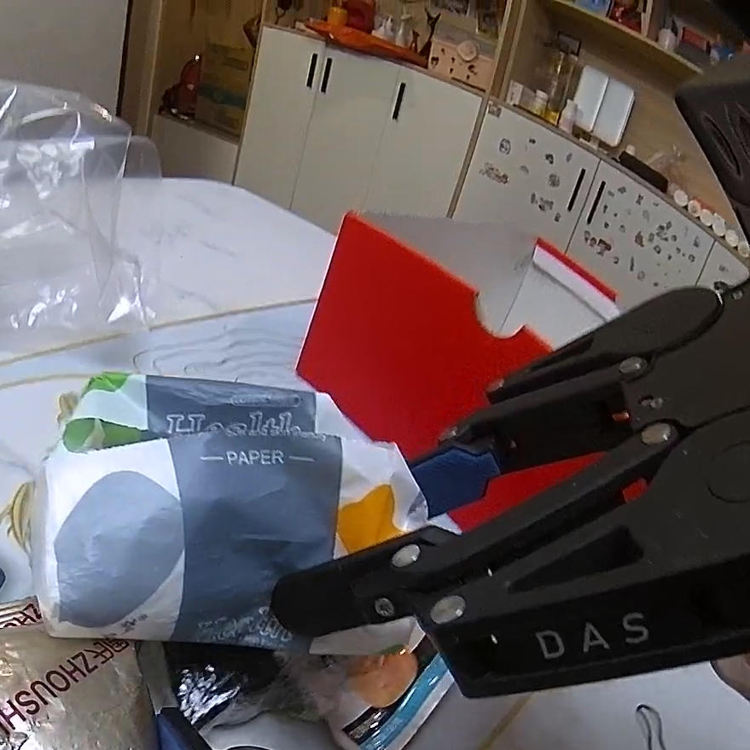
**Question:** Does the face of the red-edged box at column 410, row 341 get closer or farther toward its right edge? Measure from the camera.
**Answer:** closer

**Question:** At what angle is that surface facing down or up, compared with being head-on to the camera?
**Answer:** 7 degrees down

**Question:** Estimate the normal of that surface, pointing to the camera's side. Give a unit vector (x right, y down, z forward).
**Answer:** x=-0.59, y=0.14, z=-0.79

